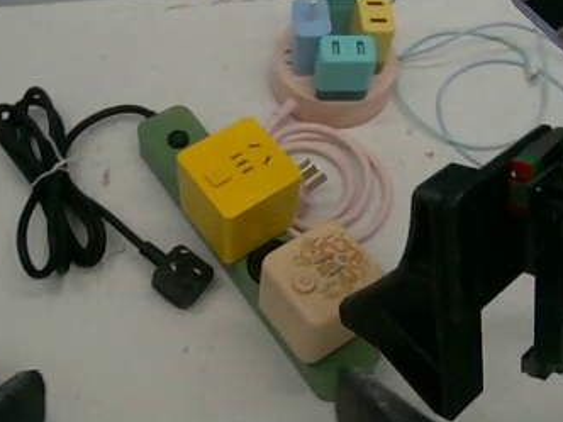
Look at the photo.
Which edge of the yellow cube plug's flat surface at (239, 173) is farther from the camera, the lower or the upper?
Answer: Upper
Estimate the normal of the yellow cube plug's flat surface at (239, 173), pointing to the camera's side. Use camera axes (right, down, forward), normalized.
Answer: x=0.09, y=-0.54, z=-0.84
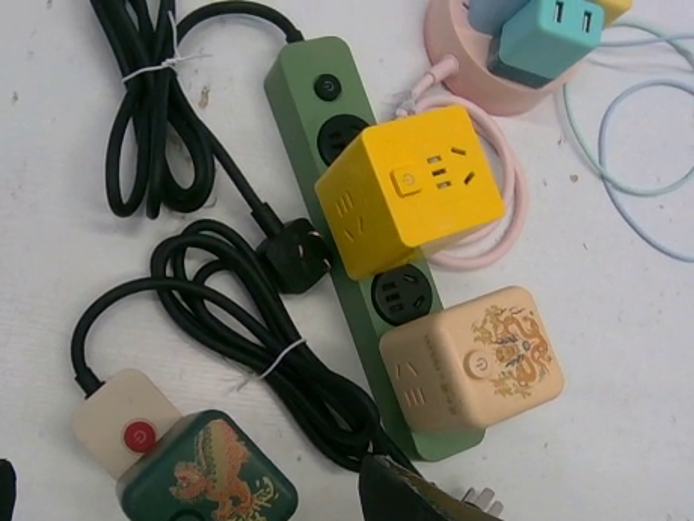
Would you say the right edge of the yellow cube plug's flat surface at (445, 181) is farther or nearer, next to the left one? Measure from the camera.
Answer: Farther
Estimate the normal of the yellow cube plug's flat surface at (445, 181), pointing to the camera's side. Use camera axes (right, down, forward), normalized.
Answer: x=0.38, y=-0.28, z=-0.88
